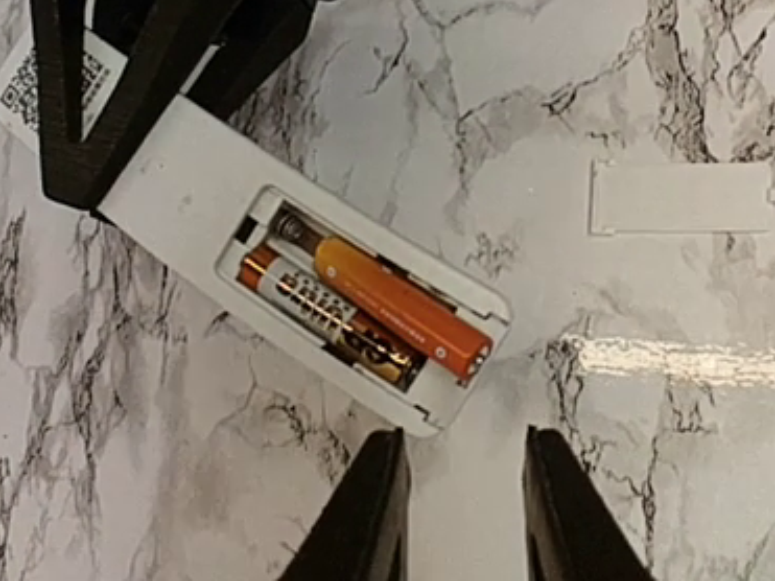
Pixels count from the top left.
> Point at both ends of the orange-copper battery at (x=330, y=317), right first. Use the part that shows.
(x=415, y=376) and (x=247, y=255)
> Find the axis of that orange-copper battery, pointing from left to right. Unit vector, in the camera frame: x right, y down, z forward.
x=0.81, y=0.56, z=-0.17
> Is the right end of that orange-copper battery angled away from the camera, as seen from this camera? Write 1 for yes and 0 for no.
0
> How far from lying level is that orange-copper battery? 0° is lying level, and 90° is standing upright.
12 degrees
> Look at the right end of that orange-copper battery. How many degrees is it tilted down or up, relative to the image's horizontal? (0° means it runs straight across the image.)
down by 36 degrees
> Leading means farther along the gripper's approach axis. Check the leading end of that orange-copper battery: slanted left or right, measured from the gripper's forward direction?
left
